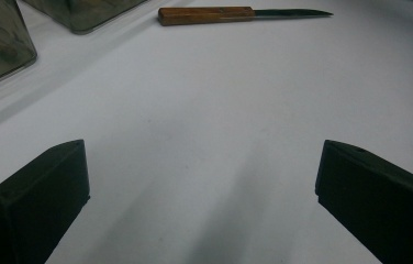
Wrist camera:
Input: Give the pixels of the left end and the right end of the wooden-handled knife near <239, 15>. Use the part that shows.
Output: <158, 18> and <332, 12>
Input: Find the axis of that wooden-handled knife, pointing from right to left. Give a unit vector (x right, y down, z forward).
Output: (-0.88, 0.19, -0.43)
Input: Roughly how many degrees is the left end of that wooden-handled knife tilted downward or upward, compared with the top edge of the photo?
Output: 2 degrees downward
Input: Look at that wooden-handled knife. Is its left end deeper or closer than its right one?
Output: closer
